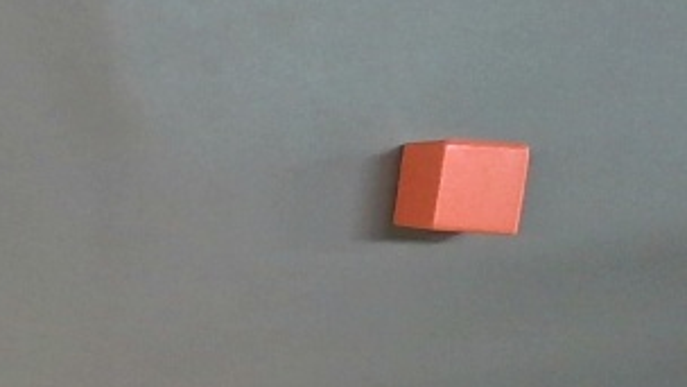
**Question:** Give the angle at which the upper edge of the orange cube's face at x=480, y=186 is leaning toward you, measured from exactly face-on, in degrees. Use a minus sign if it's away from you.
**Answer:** 0

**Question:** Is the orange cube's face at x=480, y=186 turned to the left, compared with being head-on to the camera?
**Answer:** no

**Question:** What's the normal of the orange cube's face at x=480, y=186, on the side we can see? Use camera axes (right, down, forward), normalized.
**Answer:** [0.39, -0.01, -0.92]

